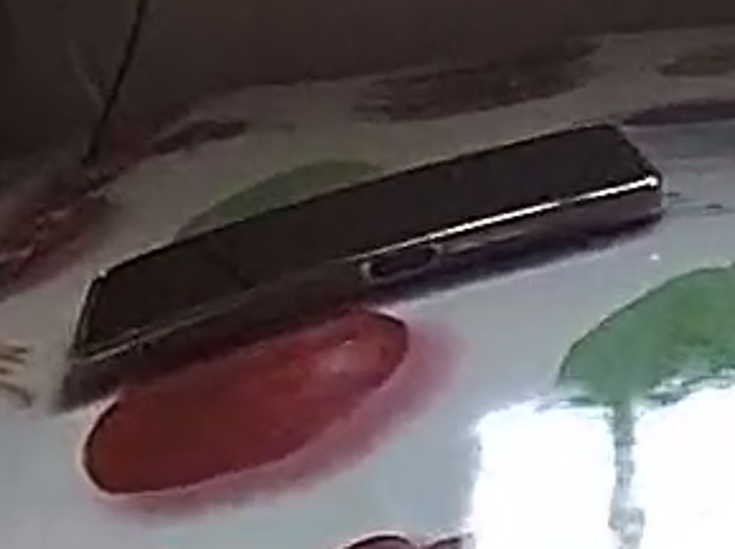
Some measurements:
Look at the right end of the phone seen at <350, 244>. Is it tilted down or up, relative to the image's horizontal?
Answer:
Up
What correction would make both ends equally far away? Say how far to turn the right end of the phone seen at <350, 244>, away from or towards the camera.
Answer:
0°
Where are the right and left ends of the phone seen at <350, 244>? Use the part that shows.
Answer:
<657, 164> and <52, 352>
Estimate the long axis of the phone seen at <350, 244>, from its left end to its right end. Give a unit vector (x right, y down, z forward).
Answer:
(0.97, -0.24, 0.01)
